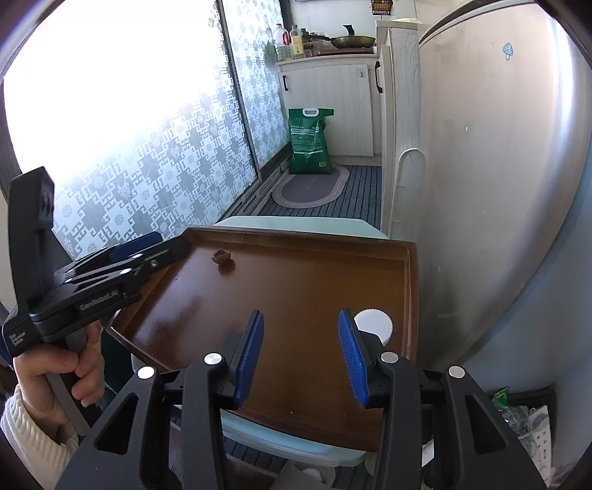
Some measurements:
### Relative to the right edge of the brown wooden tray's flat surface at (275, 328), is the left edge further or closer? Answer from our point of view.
Further.

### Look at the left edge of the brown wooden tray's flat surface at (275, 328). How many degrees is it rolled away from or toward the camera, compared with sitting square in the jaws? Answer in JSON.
{"direction": "away", "degrees": 8}

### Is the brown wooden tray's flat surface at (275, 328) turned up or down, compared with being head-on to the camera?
Up.

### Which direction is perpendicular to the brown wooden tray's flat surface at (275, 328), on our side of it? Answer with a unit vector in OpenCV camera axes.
x=-0.16, y=-0.75, z=-0.65

